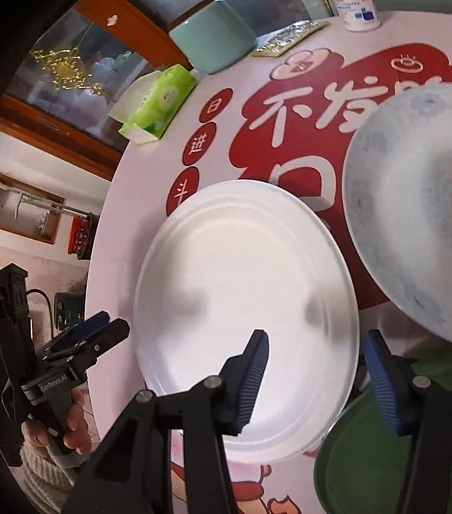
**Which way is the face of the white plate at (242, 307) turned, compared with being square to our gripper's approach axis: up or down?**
Up

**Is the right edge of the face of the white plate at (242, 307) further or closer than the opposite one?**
Closer

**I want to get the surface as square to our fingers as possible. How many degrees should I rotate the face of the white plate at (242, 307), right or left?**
Turn it right by 20°

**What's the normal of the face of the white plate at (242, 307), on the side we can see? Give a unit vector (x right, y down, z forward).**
(-0.63, -0.18, -0.75)

